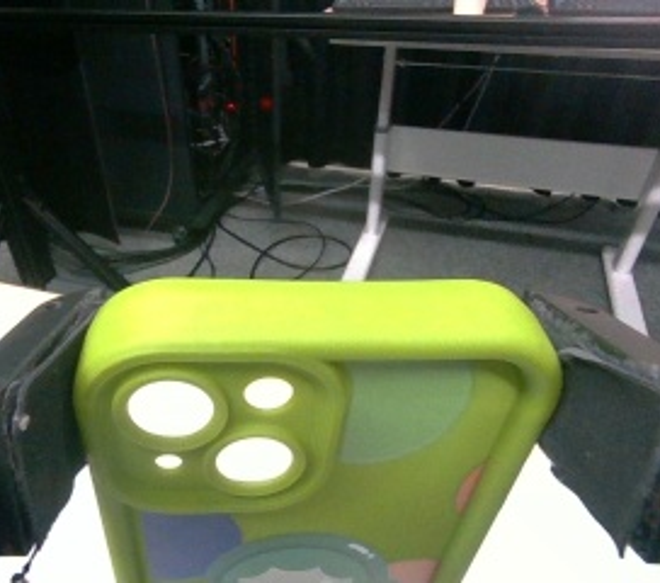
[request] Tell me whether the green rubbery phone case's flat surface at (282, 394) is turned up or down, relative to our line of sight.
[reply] Down.
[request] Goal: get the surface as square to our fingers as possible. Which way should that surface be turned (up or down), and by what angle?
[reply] Turn it up by 13°.
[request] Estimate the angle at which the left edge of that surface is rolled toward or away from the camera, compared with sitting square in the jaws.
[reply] Toward by 3°.
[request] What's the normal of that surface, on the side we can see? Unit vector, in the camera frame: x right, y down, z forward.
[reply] [0.18, 0.51, -0.84]
